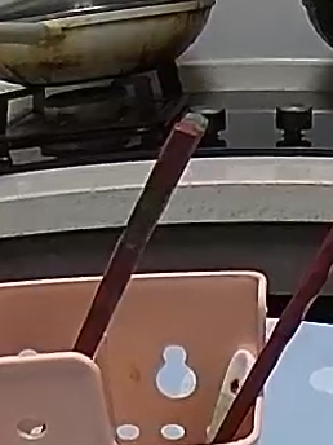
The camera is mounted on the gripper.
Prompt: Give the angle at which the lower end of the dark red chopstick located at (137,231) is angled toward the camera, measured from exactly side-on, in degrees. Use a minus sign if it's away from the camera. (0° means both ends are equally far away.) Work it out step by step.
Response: Ends: lower (82,354); upper (197,112)
Axis, upper to lower (right, down, forward): x=-0.39, y=0.84, z=0.37
Result: -24

